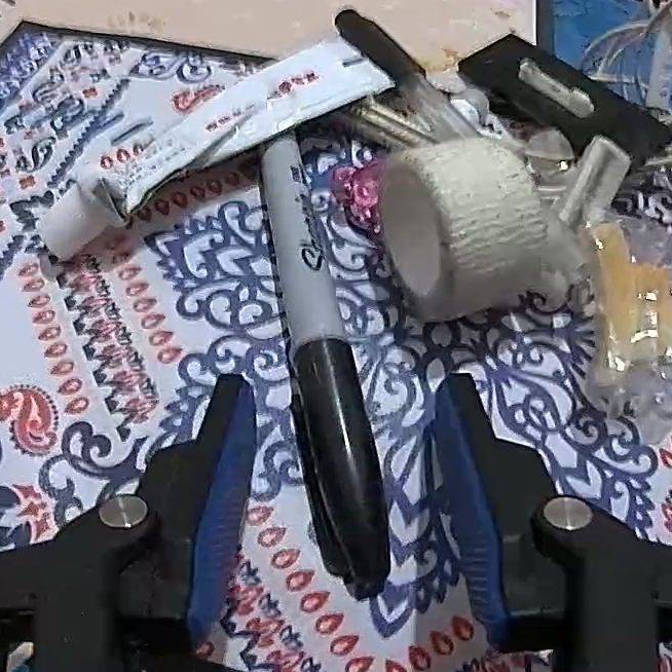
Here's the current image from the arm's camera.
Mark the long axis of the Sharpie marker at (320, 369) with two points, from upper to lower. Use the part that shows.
(277, 136) and (366, 599)

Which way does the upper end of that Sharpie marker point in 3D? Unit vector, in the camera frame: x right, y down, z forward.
(-0.18, -0.88, 0.44)

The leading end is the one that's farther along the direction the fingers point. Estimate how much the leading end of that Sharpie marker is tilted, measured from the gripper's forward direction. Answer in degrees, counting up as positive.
39

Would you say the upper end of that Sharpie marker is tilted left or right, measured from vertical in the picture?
Left.

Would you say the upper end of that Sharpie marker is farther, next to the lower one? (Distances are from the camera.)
Yes.

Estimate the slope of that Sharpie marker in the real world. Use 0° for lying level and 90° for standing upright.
2°.

